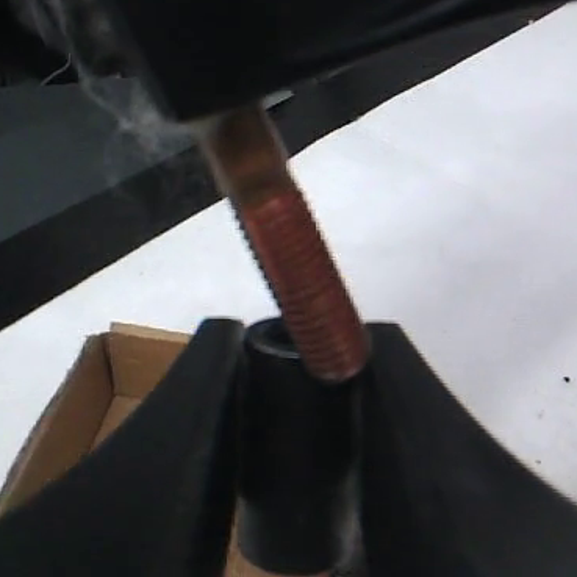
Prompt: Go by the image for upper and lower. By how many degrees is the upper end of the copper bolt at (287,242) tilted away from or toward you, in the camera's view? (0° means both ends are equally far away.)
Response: 26° toward

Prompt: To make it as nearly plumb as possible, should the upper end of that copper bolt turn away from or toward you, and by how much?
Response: turn it 17° toward me

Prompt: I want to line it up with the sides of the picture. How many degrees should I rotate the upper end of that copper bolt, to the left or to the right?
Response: turn it 23° right

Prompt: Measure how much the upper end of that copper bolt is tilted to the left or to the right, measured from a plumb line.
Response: 22° left

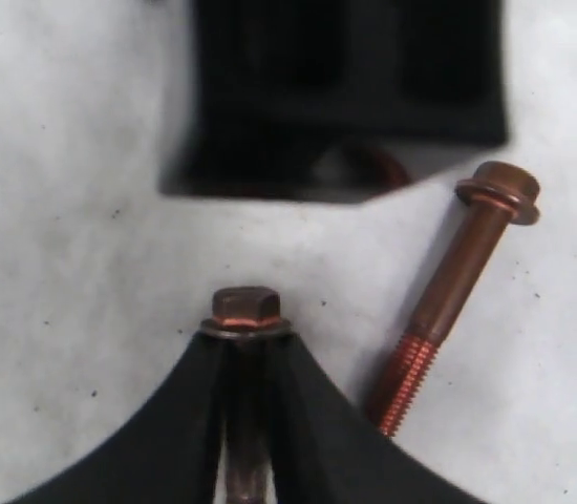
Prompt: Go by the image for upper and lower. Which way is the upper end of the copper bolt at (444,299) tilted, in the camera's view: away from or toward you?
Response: away

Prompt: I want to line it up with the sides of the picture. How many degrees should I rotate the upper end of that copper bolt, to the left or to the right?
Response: turn it 29° left

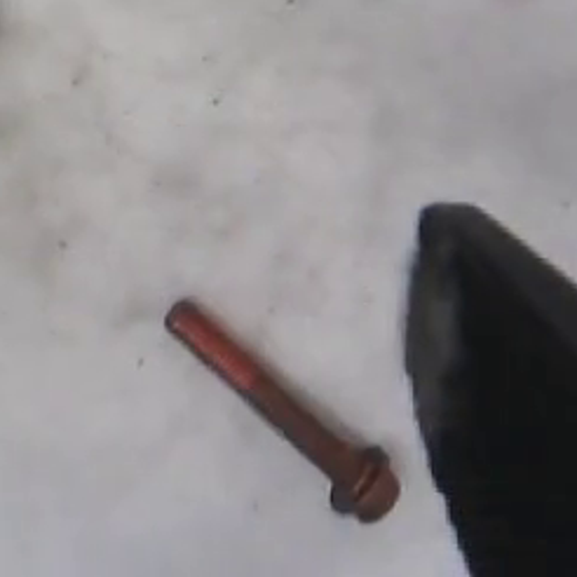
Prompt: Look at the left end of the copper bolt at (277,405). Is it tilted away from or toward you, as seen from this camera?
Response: toward

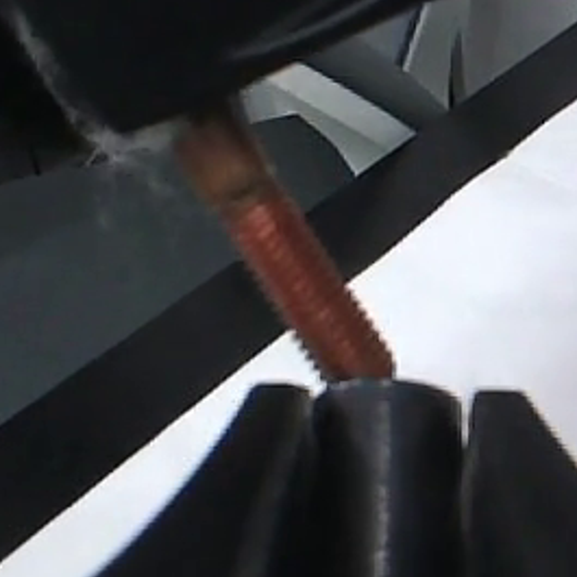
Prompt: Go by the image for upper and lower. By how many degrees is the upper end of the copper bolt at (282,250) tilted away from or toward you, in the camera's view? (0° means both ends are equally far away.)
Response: 12° toward

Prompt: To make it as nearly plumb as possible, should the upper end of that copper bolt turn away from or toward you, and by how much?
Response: turn it 27° toward me

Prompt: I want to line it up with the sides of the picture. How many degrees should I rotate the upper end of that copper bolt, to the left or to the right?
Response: turn it 32° right

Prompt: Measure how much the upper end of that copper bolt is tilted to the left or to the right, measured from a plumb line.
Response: 19° left

